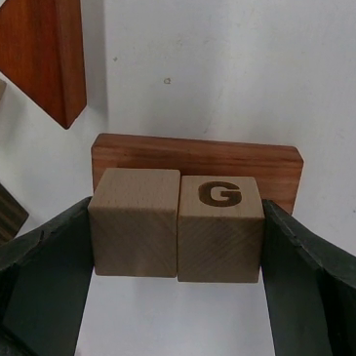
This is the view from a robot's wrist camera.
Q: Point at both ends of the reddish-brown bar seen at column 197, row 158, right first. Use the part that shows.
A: column 303, row 170 and column 91, row 146
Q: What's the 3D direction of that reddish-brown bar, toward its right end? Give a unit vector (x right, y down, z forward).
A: [0.99, 0.11, 0.01]
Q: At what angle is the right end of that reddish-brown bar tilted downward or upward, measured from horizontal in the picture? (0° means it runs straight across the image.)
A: 6 degrees downward
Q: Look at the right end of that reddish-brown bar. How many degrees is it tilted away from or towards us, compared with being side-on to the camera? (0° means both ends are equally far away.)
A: 4 degrees away from us
